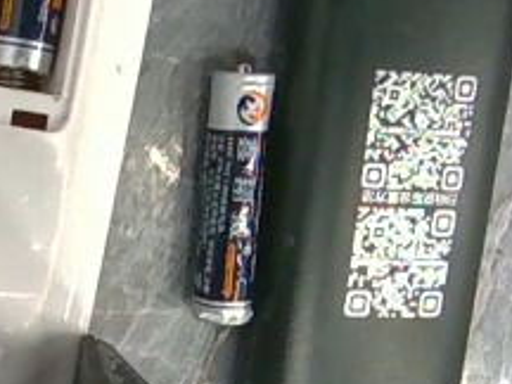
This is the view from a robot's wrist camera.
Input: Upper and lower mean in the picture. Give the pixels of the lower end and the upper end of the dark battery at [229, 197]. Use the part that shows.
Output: [216, 324] and [242, 67]
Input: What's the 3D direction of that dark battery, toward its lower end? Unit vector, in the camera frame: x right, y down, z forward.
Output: [-0.09, 0.99, 0.12]
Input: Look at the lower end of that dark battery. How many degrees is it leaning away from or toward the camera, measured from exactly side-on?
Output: 7° away from the camera.
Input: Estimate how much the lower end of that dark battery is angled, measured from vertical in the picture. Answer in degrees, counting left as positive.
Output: 6
